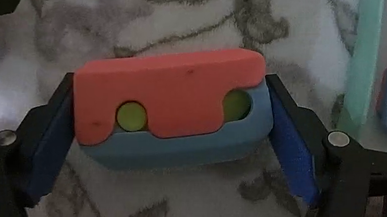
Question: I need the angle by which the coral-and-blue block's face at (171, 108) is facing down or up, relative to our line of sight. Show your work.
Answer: Normal (right, down, forward): (0.06, 0.01, -1.00)
Result: Down by 1 deg

